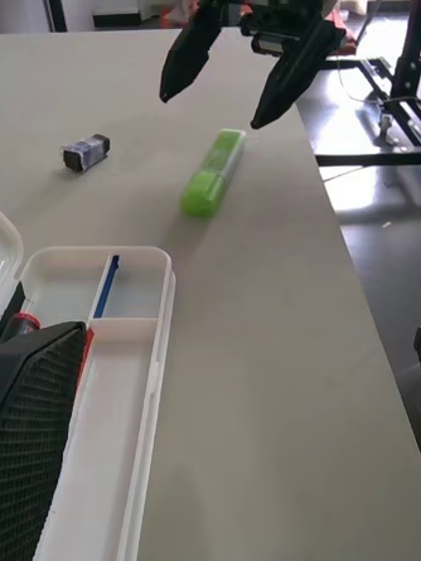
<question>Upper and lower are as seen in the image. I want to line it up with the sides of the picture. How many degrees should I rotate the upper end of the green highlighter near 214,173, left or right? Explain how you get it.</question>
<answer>Ends: upper 238,128; lower 192,217
Result: Turn it left by 27°.</answer>
